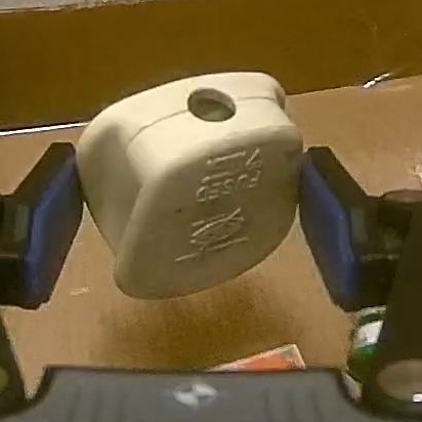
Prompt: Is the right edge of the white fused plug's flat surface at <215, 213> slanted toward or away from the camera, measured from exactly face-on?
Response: Away from the camera

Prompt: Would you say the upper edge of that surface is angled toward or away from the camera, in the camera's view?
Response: Toward the camera

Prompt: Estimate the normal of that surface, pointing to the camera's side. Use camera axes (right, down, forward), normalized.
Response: [0.43, 0.68, -0.60]

